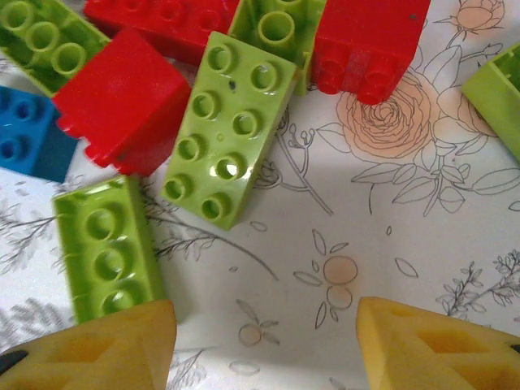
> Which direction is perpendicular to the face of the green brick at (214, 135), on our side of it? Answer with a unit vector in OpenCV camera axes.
[-0.25, 0.19, -0.95]
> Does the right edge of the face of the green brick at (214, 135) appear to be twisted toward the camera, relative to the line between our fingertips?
Yes
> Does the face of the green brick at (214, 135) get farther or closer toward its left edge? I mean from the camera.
Farther
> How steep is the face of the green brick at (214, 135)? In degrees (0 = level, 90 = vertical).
20 degrees
